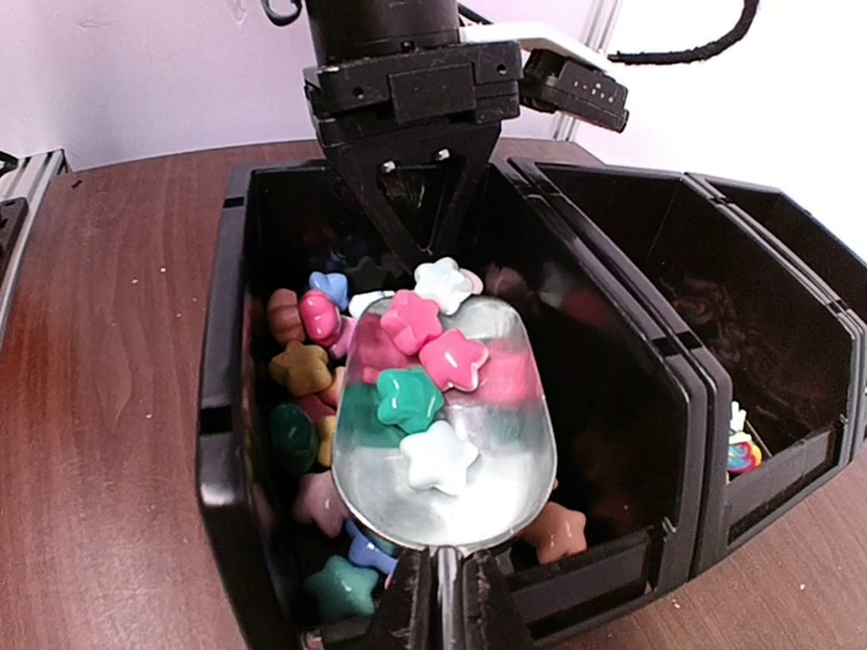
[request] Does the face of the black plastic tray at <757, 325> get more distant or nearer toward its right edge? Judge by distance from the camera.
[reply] nearer
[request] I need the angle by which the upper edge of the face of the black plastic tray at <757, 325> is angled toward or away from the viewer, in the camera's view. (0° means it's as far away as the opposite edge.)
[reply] 7 deg toward
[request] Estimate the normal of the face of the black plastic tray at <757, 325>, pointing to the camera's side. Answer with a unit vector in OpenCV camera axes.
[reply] x=-0.95, y=0.10, z=-0.30
